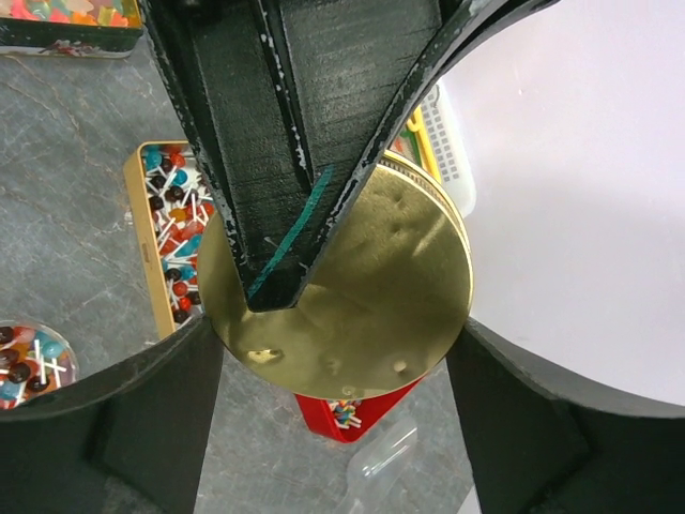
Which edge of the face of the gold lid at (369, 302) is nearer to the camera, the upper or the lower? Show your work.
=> Normal (right, down, forward): [-0.04, 0.45, -0.89]
Result: upper
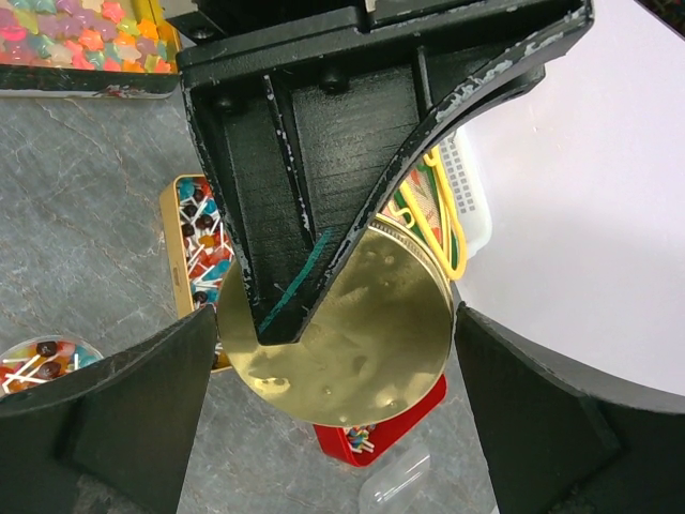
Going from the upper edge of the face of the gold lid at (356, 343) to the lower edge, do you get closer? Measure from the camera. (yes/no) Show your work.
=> Normal (right, down, forward): [-0.11, 0.36, -0.93]
Result: no
